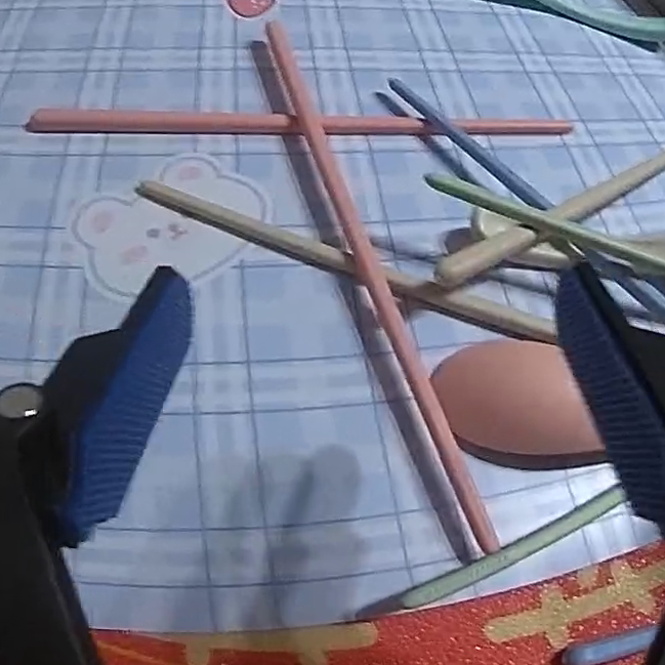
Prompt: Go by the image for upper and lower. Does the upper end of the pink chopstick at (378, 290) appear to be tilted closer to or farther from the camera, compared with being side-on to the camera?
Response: farther

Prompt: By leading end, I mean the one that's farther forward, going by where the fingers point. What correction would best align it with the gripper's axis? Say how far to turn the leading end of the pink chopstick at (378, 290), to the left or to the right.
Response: turn it 23 deg right

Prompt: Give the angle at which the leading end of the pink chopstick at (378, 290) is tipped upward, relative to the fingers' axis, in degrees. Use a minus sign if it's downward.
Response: 31

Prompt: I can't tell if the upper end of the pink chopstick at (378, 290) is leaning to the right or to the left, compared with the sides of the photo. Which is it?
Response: left

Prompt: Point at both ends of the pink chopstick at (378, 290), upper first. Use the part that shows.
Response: (270, 21) and (494, 551)

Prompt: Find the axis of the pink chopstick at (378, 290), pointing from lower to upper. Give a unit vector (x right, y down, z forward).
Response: (-0.31, -0.86, 0.40)

